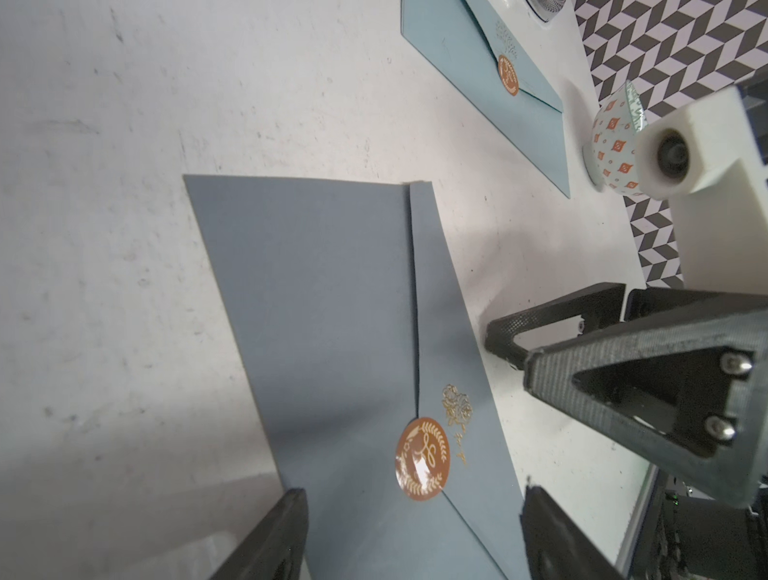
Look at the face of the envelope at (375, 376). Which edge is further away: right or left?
The right edge
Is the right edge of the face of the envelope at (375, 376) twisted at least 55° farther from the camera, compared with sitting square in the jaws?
No
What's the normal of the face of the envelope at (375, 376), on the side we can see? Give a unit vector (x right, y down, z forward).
(0.62, -0.23, -0.75)
